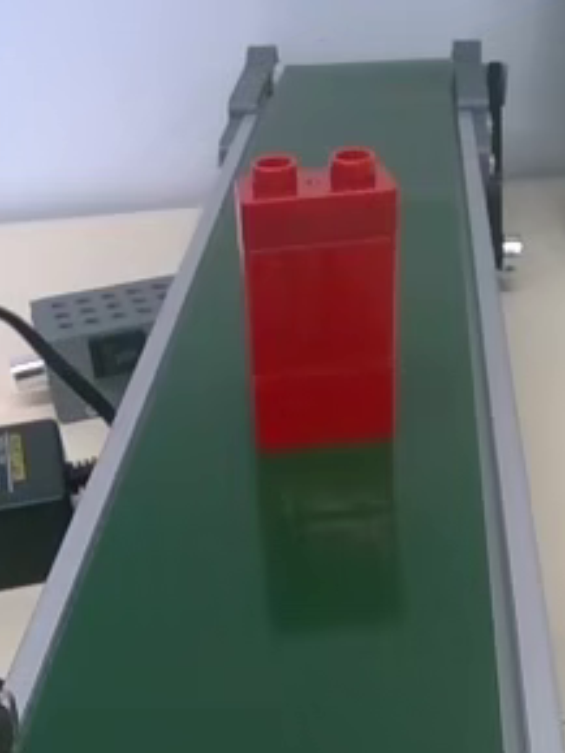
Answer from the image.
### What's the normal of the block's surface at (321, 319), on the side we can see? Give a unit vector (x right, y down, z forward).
[0.07, 0.42, -0.90]

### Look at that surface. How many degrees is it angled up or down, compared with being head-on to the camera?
22 degrees down

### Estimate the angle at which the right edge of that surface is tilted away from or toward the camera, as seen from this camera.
6 degrees away

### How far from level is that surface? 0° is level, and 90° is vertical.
88 degrees

